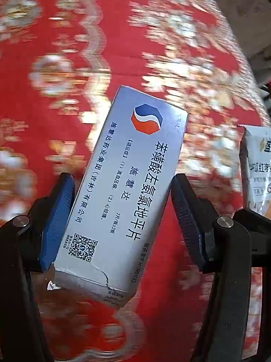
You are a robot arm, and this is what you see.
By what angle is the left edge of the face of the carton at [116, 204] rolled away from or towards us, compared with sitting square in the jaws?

Towards us by 7 deg.

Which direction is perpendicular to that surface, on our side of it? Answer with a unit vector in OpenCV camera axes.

x=0.19, y=-0.24, z=-0.95

